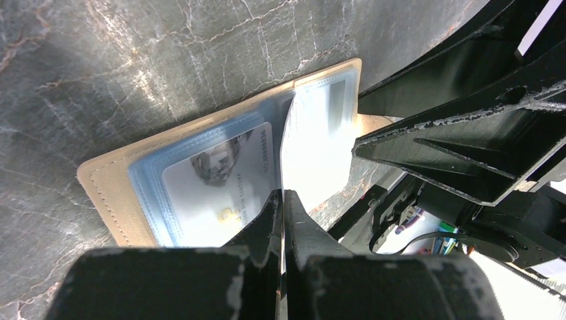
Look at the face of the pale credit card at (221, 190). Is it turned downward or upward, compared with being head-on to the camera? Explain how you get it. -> Normal (right, down, forward): (0.69, 0.40, -0.61)
Result: down
